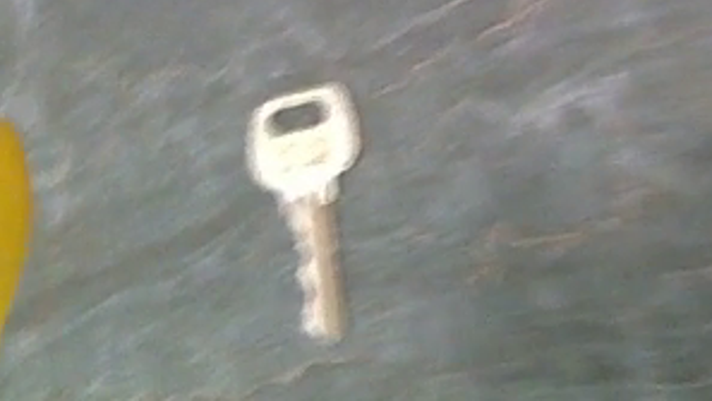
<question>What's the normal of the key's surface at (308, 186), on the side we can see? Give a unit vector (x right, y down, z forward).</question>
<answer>x=-0.36, y=0.01, z=-0.93</answer>
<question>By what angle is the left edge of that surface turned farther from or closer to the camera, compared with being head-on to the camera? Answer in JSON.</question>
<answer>{"direction": "farther", "degrees": 24}</answer>
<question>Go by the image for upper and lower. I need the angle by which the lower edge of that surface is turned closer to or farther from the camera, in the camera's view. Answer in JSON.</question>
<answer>{"direction": "none", "degrees": 0}</answer>
